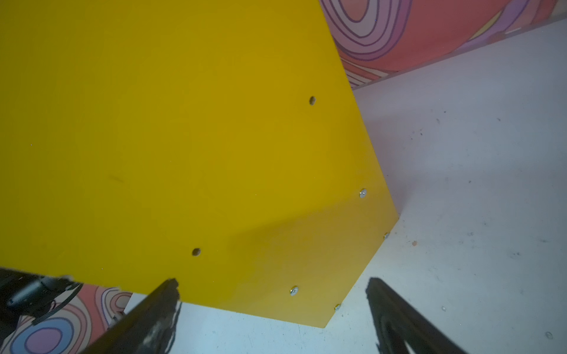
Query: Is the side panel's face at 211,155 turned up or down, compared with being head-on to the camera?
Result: down
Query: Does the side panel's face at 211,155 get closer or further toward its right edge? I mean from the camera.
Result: further
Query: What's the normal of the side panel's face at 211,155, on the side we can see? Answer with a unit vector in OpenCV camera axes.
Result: (0.55, 0.38, -0.74)
